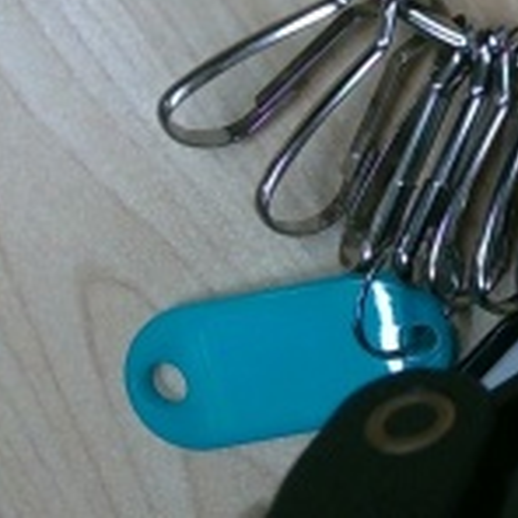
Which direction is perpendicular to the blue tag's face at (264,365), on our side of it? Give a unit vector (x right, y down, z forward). x=-0.46, y=0.23, z=-0.86
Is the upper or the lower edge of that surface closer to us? Upper
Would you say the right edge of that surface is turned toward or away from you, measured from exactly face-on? Toward
